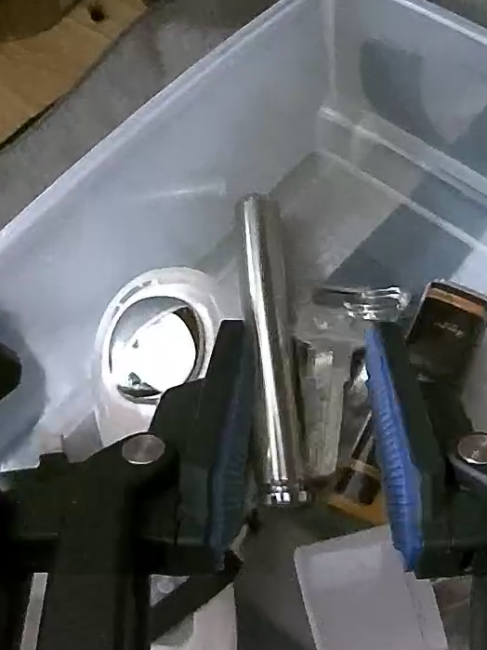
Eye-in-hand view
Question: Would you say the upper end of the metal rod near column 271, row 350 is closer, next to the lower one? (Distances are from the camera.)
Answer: no

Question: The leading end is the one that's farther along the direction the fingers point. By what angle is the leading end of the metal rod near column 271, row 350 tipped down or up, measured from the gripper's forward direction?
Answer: up by 38 deg

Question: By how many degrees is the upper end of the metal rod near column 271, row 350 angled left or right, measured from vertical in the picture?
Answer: left by 6 deg

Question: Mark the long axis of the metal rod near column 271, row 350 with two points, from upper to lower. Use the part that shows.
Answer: column 256, row 194 and column 288, row 505

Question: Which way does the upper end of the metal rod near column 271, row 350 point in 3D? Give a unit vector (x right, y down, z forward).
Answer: [-0.06, -0.90, 0.43]

